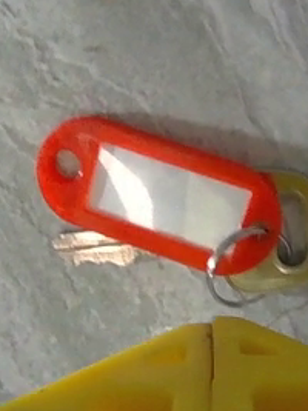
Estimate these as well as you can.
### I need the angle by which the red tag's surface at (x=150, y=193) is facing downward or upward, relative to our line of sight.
17 degrees downward

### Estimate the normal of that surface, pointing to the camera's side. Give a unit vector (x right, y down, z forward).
(-0.15, 0.30, -0.94)

